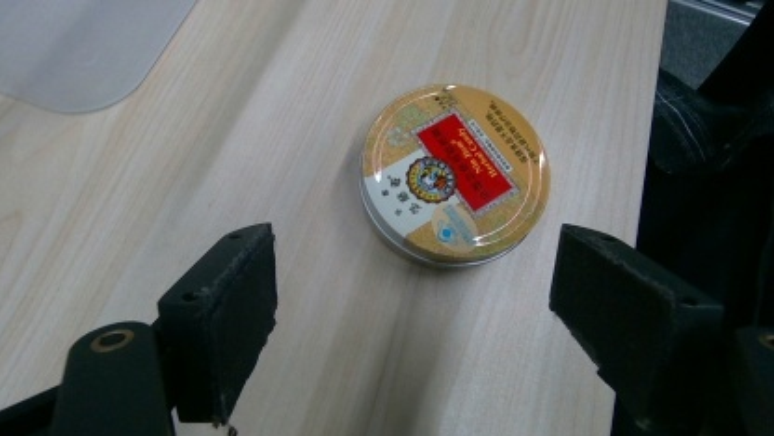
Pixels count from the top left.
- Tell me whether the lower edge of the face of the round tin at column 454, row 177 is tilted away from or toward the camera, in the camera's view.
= toward
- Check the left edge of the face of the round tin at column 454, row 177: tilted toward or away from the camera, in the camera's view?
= toward
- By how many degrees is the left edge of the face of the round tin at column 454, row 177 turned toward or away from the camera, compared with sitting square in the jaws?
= toward by 4°
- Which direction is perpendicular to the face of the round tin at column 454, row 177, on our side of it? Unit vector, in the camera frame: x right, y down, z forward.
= x=0.09, y=-0.32, z=-0.94
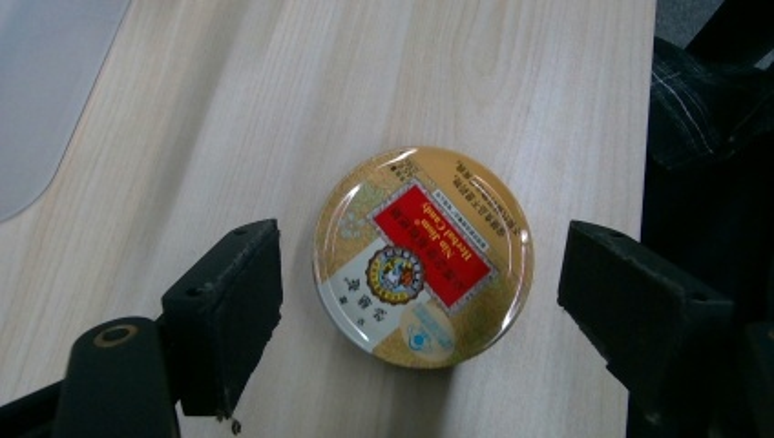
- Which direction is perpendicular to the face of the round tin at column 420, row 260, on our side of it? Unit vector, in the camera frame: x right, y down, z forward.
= x=0.04, y=-0.21, z=-0.98
